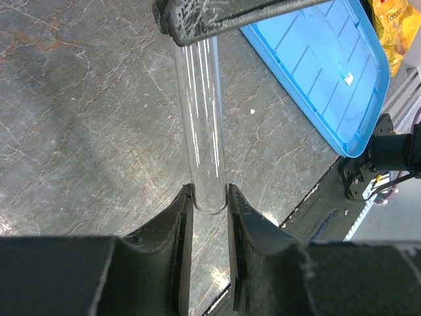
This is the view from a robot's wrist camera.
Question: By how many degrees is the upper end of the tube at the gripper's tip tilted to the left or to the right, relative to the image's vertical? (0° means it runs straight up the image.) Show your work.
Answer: Ends: upper <195, 38>; lower <211, 214>
Result: 5° left.

